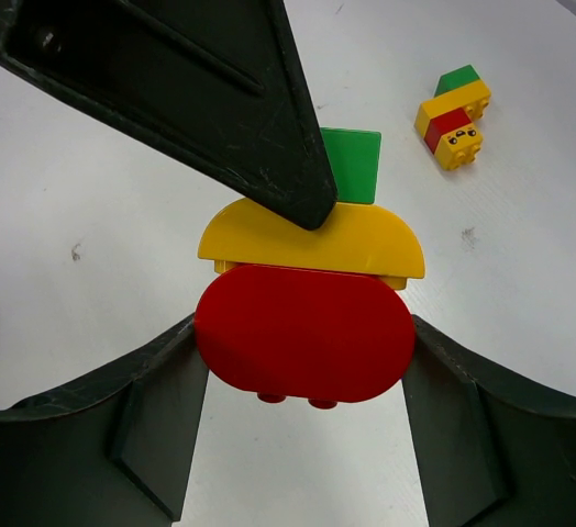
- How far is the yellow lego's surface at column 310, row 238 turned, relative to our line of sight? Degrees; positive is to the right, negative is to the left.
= -2
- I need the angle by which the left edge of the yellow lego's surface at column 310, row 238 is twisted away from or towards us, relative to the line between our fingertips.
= Away by 2 degrees.
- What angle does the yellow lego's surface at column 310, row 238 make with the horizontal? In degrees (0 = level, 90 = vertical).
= 21 degrees.
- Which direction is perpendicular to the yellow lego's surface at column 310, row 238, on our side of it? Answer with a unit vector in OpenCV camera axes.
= (-0.09, 0.03, -1.00)
